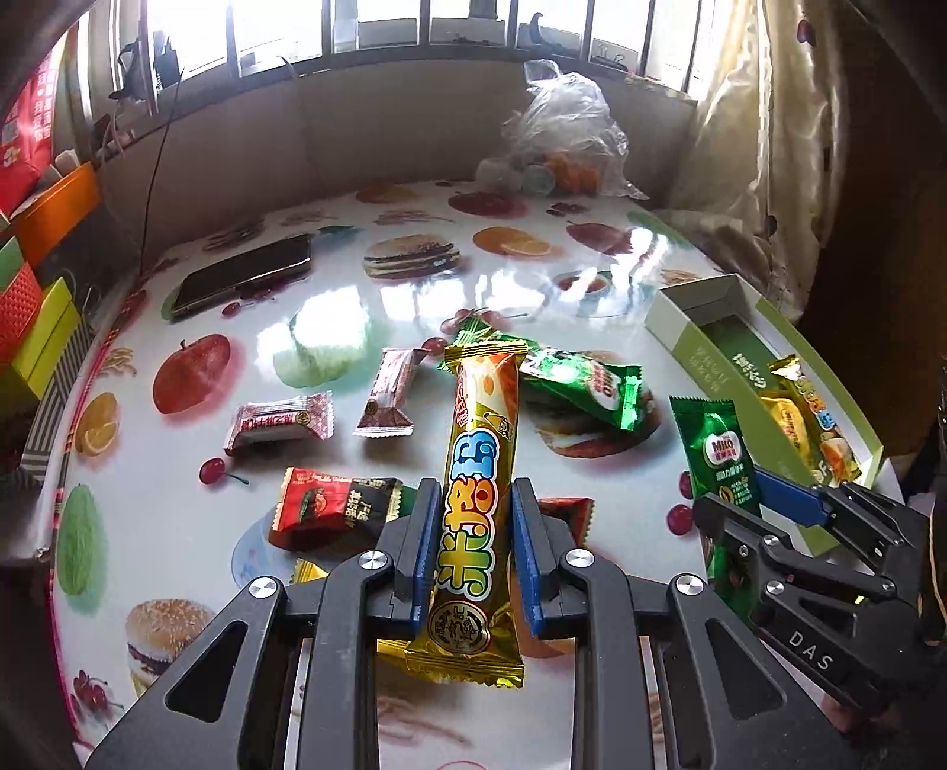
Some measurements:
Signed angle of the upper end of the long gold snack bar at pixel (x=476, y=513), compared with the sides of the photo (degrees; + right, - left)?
5
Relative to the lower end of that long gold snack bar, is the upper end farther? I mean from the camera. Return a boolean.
true
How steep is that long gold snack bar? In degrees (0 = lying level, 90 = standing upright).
2°
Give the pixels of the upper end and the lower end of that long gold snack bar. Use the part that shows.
(x=489, y=339) and (x=461, y=684)
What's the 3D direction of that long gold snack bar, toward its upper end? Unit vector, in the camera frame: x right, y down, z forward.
(0.08, -0.79, 0.60)
